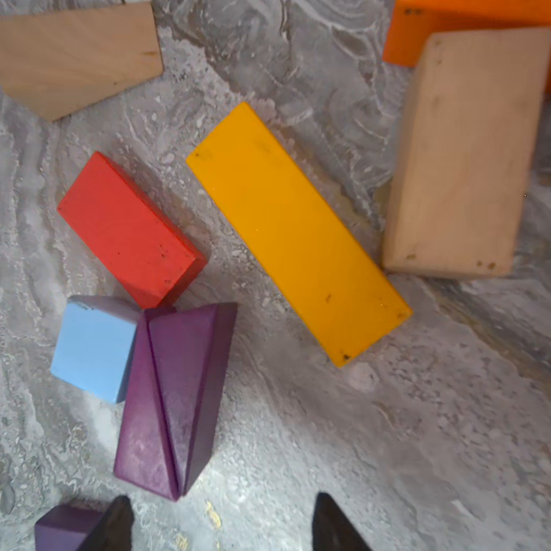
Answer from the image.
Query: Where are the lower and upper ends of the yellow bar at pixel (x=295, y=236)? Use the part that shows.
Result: (x=371, y=345) and (x=217, y=125)
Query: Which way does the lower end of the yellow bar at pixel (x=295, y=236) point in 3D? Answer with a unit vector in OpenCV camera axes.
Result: (0.58, 0.81, -0.12)
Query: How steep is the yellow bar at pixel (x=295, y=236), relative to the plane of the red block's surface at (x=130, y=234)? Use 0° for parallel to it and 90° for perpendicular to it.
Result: 0 deg
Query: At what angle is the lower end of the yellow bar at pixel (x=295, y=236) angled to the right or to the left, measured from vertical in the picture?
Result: 35 deg right
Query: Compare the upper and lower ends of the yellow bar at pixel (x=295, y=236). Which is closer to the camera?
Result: Lower
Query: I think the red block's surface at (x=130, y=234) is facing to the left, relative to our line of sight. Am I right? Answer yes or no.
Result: Yes
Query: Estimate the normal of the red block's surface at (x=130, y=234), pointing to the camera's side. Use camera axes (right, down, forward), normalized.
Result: (-0.14, -0.05, -0.99)
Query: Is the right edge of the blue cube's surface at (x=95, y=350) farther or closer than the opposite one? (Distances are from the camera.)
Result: Closer
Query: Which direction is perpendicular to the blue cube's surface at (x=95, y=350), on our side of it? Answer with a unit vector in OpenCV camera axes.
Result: (-0.13, -0.05, -0.99)
